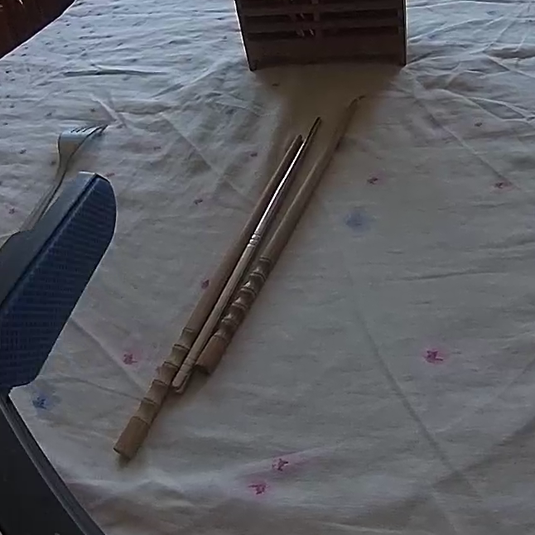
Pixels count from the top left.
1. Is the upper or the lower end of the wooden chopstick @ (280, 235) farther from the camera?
Upper.
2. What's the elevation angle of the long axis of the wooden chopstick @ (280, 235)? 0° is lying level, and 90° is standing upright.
1°.
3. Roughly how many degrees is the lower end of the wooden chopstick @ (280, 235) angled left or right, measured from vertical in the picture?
Left by 30°.
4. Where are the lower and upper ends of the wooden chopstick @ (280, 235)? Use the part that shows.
(200, 369) and (357, 97)
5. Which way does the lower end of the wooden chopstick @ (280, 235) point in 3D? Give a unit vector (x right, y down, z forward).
x=-0.40, y=0.72, z=-0.57
